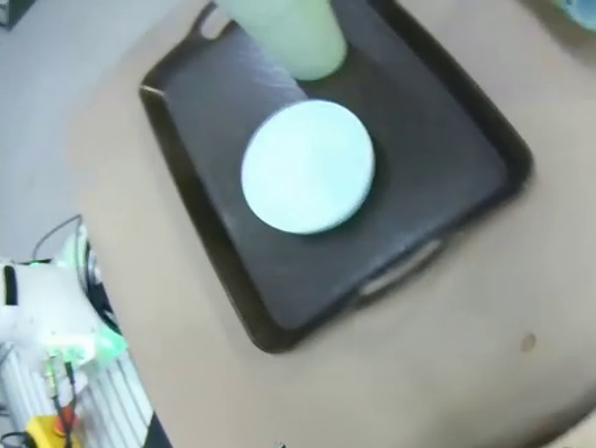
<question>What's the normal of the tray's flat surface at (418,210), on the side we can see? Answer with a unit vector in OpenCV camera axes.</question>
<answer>(-0.42, -0.24, -0.88)</answer>
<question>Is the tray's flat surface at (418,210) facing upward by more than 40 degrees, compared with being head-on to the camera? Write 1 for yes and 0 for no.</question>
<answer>0</answer>
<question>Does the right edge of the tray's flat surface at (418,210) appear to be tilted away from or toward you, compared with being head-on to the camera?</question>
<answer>Toward.</answer>
